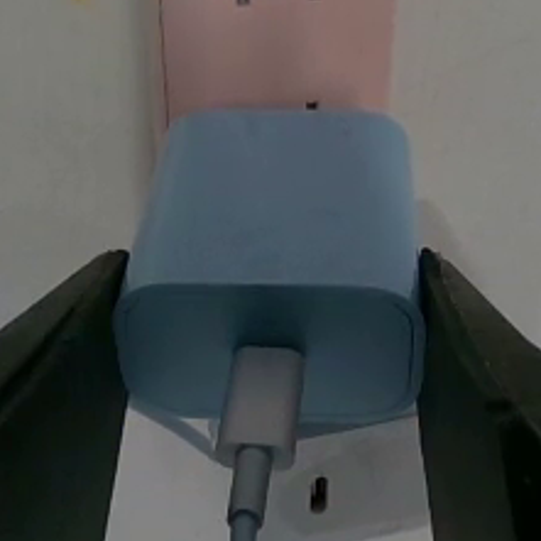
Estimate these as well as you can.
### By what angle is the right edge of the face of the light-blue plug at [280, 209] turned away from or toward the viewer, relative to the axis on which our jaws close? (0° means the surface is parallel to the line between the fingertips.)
0°

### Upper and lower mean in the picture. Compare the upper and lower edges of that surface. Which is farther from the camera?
upper

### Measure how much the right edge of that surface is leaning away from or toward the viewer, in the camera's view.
toward by 3°

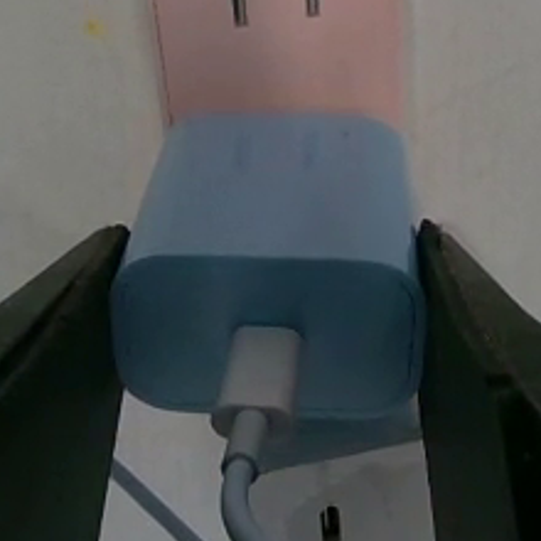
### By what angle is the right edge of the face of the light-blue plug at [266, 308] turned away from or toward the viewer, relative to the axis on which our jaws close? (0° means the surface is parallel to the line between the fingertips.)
toward by 3°

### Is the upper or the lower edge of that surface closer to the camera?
upper

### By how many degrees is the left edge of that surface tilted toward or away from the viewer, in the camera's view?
away by 6°

